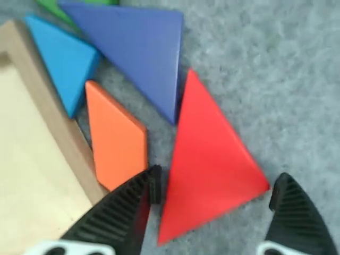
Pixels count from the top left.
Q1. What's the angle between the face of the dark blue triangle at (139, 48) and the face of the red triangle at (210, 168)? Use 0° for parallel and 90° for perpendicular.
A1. 18°

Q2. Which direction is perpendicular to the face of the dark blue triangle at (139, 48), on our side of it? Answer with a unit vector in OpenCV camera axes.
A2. (0.13, 0.32, -0.94)

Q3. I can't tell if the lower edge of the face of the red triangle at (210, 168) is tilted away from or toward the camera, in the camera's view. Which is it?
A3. away

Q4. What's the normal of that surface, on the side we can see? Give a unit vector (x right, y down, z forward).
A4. (-0.17, 0.26, -0.95)

